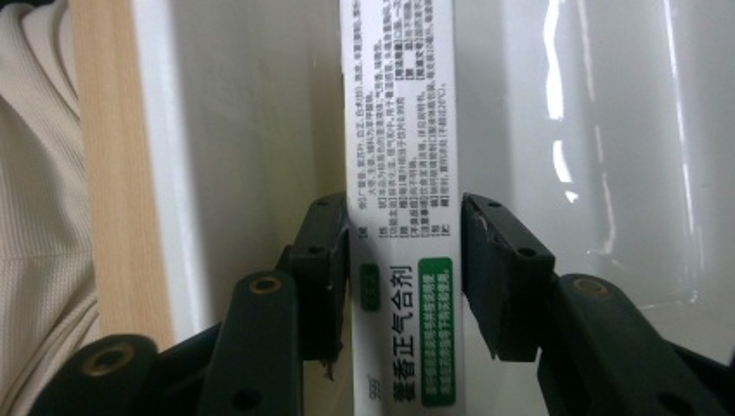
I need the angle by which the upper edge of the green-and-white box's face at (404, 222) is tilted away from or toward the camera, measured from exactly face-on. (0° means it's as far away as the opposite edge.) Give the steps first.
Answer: Normal (right, down, forward): (-0.09, 0.04, -1.00)
Result: toward by 5 deg
